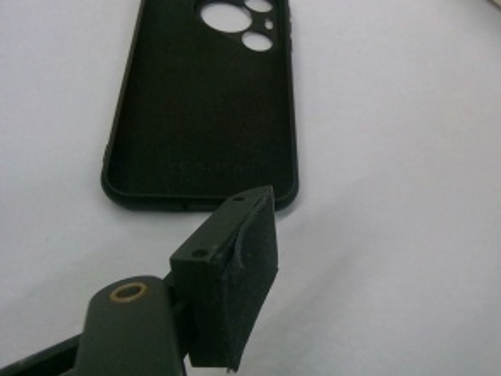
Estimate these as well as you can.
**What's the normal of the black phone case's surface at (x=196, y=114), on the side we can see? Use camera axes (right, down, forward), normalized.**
x=0.03, y=-0.53, z=-0.85

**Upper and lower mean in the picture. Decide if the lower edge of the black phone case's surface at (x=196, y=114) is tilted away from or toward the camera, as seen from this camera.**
toward the camera

